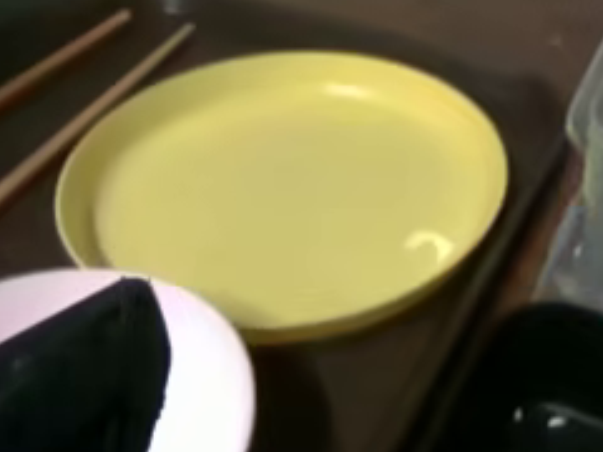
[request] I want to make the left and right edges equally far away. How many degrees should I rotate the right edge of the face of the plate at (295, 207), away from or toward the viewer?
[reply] Turn it 7° away from the viewer.
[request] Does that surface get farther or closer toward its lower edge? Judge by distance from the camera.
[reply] Closer.
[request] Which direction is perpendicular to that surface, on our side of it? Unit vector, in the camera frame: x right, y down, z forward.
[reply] x=-0.08, y=-0.73, z=-0.68
